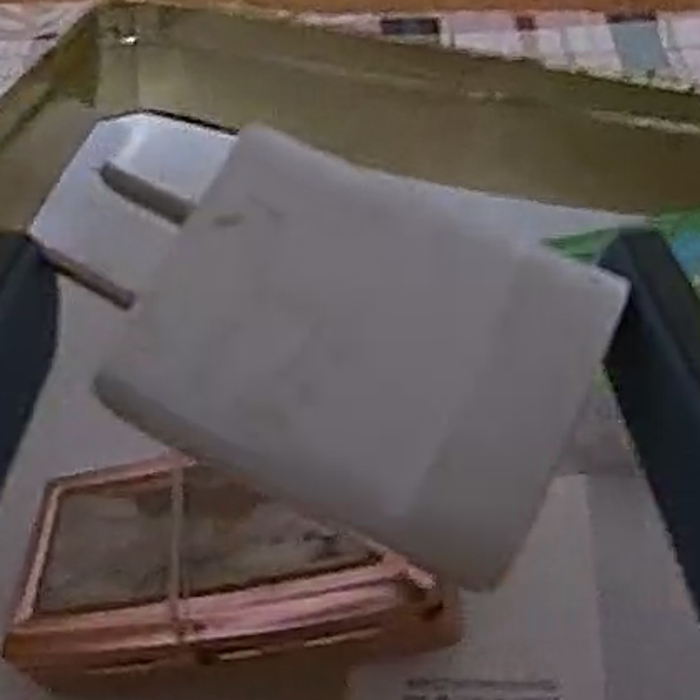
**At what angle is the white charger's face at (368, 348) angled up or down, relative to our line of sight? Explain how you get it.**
Normal (right, down, forward): x=-0.01, y=-0.22, z=-0.98
Result: 13° up

